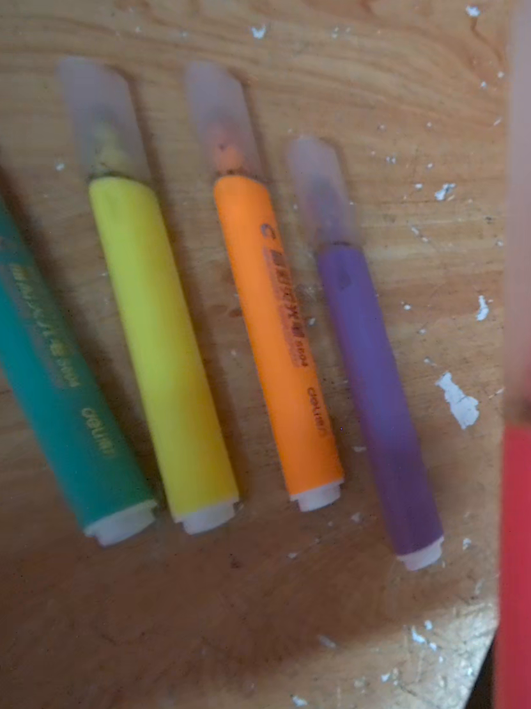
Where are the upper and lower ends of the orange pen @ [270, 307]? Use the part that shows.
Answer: [208, 62] and [322, 506]
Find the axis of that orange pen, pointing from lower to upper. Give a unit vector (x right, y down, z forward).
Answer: [-0.21, -0.94, 0.26]
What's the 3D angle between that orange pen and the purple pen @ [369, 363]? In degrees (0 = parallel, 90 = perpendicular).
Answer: 2 degrees
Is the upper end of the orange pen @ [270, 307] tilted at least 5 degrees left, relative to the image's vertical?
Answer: Yes
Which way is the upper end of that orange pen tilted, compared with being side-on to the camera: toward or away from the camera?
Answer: Away
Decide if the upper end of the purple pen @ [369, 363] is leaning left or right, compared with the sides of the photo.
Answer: Left
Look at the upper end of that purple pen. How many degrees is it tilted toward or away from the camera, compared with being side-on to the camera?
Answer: Away by 12 degrees
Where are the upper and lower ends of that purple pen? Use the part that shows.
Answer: [308, 136] and [424, 567]
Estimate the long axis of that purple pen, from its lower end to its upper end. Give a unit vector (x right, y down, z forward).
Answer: [-0.21, -0.95, 0.23]
